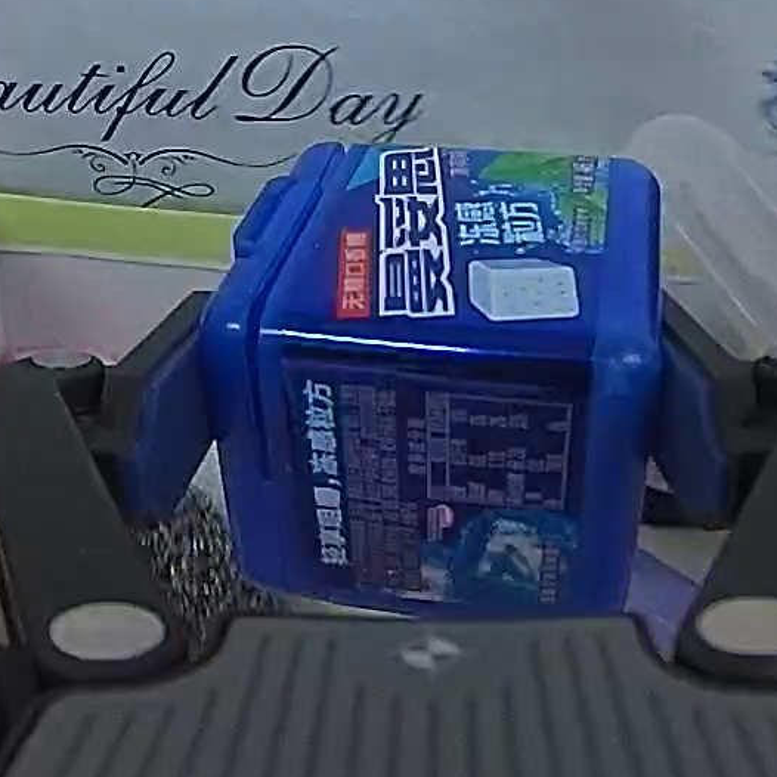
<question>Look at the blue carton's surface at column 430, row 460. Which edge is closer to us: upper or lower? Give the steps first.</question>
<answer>Normal (right, down, forward): x=-0.15, y=0.62, z=-0.77
Result: upper</answer>
